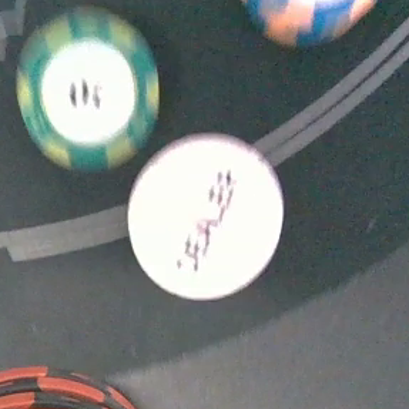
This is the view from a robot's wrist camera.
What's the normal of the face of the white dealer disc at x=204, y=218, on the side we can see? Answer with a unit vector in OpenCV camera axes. (0.24, 0.01, -0.97)
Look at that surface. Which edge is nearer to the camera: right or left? the left edge
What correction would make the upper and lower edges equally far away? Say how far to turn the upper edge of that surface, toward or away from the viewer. turn it 2 degrees away from the viewer
